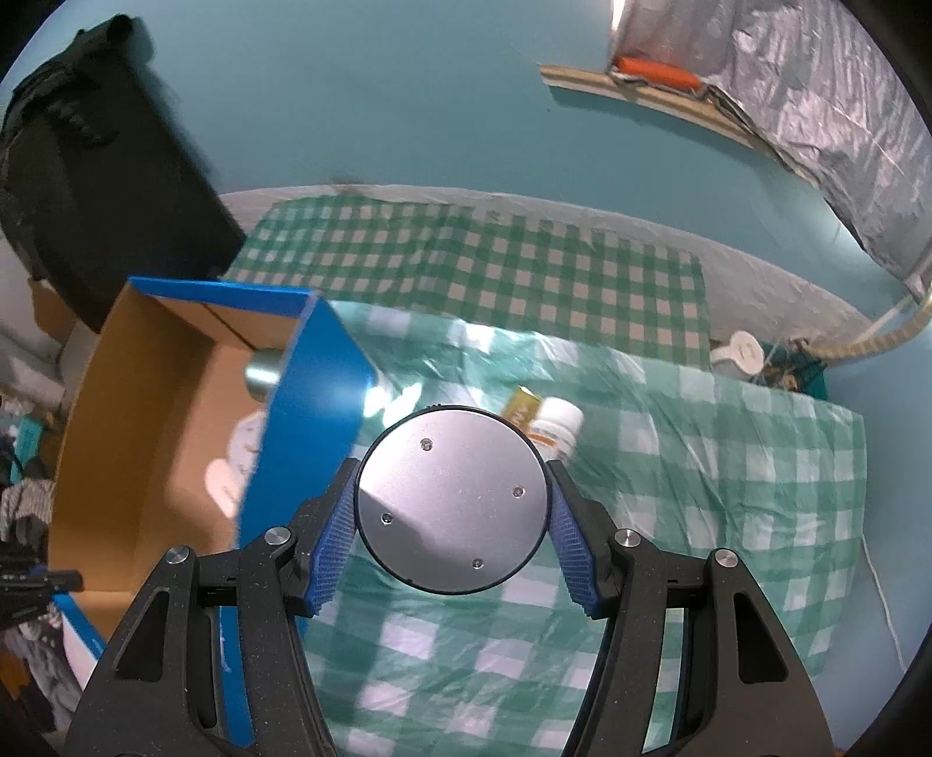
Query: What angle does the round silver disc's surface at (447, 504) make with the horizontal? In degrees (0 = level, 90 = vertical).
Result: 12°
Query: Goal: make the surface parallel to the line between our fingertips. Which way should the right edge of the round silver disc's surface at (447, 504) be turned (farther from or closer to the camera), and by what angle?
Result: 0°
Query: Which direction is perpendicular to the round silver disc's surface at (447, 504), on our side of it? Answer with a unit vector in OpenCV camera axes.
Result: (0.04, -0.21, -0.98)
